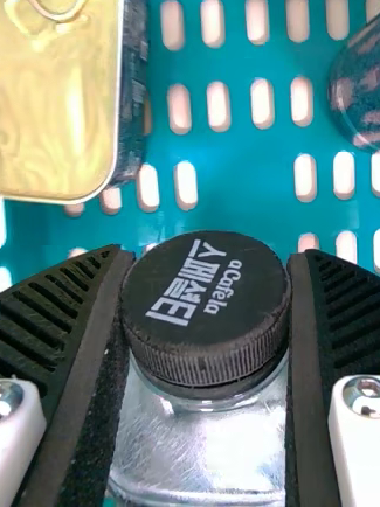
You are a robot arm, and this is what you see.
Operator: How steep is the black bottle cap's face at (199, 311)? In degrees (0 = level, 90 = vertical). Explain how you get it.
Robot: Normal (right, down, forward): x=-0.11, y=-0.72, z=-0.69
Up: x=-0.09, y=0.21, z=-0.97
Result: 58 degrees
